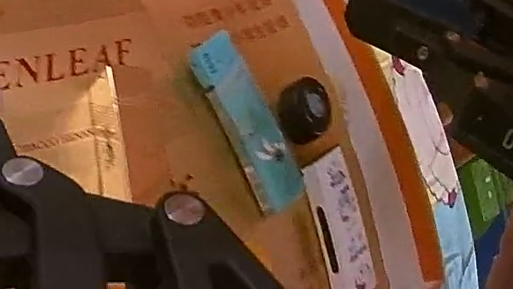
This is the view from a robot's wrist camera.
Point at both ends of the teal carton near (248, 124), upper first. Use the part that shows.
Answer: (205, 39) and (285, 210)
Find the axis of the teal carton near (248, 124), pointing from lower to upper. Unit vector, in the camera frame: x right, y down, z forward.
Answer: [-0.47, -0.88, -0.06]
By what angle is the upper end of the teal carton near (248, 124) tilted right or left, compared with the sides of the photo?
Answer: 25 degrees left
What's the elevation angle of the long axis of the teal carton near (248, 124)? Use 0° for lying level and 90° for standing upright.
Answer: 3 degrees
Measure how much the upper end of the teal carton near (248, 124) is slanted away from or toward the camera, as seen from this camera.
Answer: 1 degree toward
